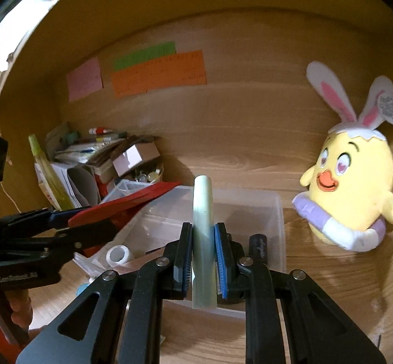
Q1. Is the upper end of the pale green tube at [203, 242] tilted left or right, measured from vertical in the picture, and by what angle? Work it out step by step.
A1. Ends: upper [202, 175]; lower [204, 308]
Result: Left by 1°

